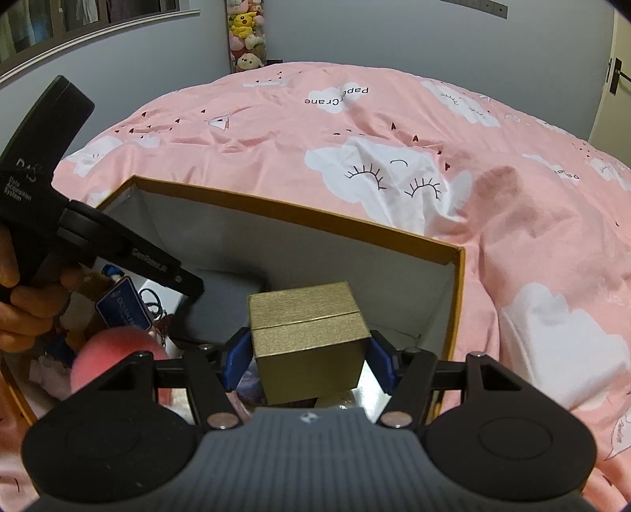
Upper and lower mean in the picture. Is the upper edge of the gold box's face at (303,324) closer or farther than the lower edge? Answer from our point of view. Farther
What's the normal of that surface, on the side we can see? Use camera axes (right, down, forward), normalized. (-0.02, -0.77, -0.64)
